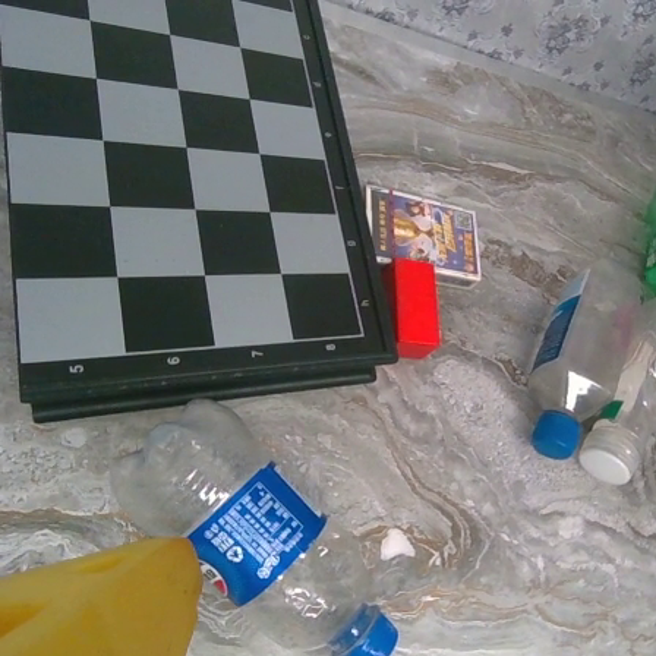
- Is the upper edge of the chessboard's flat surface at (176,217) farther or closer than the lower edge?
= Farther.
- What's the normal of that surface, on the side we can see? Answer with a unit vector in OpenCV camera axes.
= x=0.26, y=-0.37, z=-0.89
